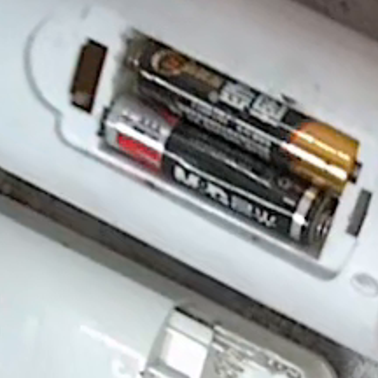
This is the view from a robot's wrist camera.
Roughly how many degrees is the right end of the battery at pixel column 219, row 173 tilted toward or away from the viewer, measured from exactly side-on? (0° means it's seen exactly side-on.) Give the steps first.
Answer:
Ends: right column 328, row 232; left column 104, row 111
Axis, left to right (right, down, forward): [0.84, 0.42, -0.34]
Result: toward by 19 deg
